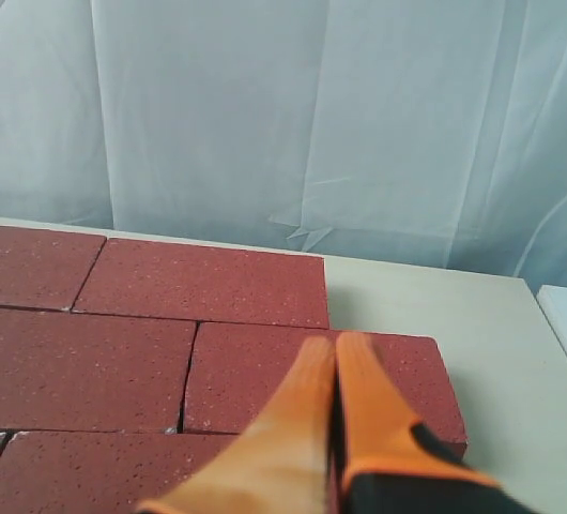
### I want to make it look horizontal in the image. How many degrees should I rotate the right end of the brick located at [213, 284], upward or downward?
turn it upward by 5 deg

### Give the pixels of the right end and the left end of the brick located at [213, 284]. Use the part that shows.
[330, 295] and [81, 272]

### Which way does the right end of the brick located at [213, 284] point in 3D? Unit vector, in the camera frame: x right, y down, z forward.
x=0.99, y=0.11, z=0.05

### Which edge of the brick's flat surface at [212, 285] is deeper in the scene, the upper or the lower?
the upper edge

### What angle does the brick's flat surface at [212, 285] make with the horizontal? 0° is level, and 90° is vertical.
0 deg

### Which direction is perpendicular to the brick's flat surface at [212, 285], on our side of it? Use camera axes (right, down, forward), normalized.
x=0.12, y=-0.79, z=-0.60

